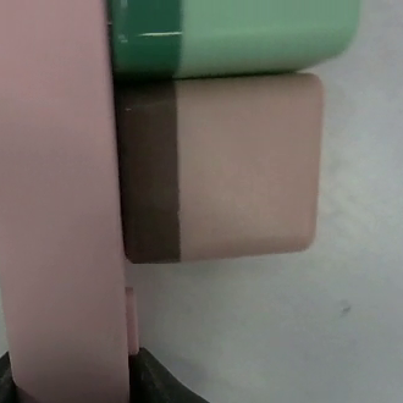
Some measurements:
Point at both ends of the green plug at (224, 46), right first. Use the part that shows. (353, 43) and (108, 49)
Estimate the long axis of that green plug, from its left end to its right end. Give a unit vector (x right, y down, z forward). (0.96, -0.02, 0.28)
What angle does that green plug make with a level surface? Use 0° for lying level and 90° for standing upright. 10 degrees.
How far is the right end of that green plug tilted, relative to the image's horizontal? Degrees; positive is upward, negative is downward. 1
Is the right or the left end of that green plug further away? The right end.
